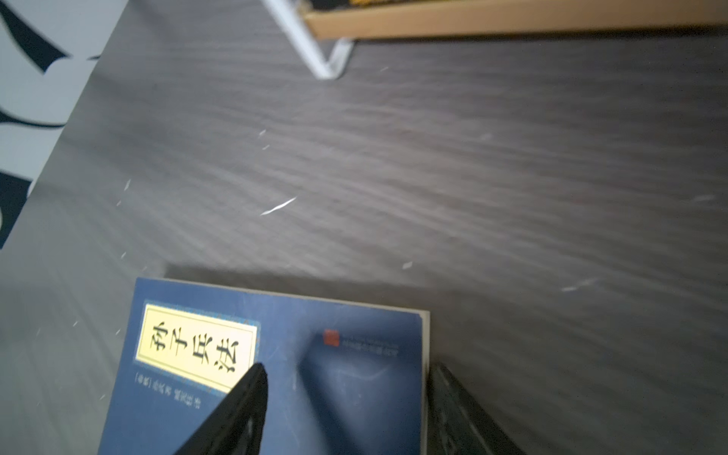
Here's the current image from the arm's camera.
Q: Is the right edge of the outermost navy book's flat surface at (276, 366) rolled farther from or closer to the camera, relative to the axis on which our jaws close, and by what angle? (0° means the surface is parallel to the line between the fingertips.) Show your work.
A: Normal (right, down, forward): [-0.36, -0.22, -0.91]
Line between the fingertips: [1.00, 0.00, 0.07]
Result: closer by 25°
